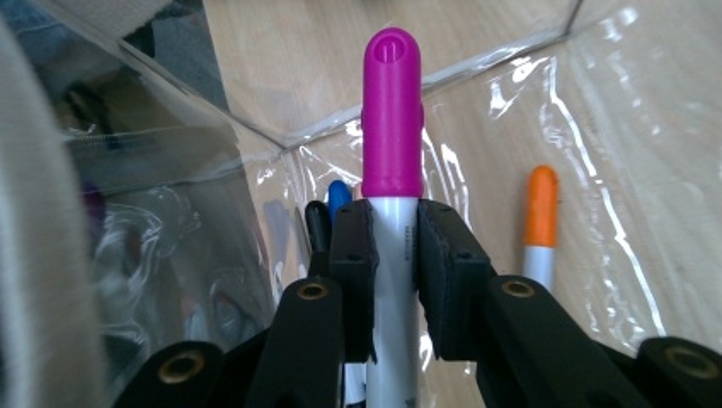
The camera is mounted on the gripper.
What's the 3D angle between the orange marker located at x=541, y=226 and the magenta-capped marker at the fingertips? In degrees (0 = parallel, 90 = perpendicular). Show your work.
Ends: upper x=543, y=165; lower x=538, y=288
Axis, lower to upper (right, down, forward): x=0.11, y=-0.98, z=0.13
Other ends: upper x=398, y=28; lower x=391, y=197
Other axis, lower to upper: x=0.04, y=-1.00, z=-0.01
Result: 9°

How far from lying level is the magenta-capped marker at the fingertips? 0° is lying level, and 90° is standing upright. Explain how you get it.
Ends: upper x=398, y=28; lower x=391, y=197
Axis, lower to upper (right, down, forward): x=0.04, y=-1.00, z=-0.01
Up: x=-0.24, y=-0.12, z=-0.96
Result: 7°

